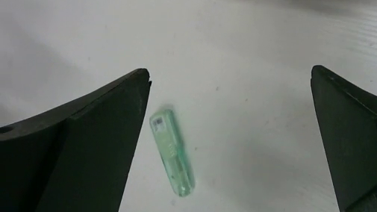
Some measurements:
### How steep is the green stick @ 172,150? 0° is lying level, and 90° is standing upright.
4 degrees

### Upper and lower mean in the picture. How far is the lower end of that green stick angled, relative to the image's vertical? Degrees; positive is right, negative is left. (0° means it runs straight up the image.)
19

